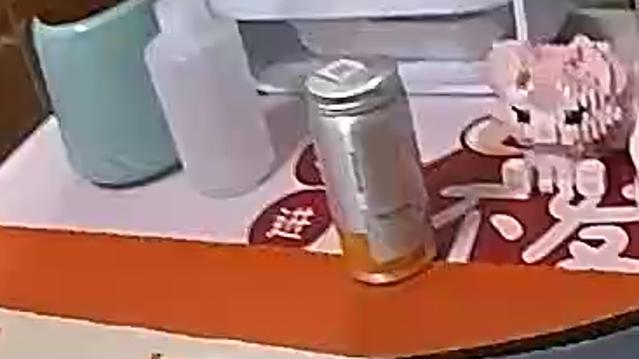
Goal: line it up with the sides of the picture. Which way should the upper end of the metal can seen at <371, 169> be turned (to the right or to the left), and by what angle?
turn it to the right by 11°
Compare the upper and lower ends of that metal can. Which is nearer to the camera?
the upper end
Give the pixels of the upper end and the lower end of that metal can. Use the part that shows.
<349, 55> and <394, 282>
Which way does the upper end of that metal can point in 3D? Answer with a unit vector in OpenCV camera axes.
(-0.21, -0.88, -0.42)
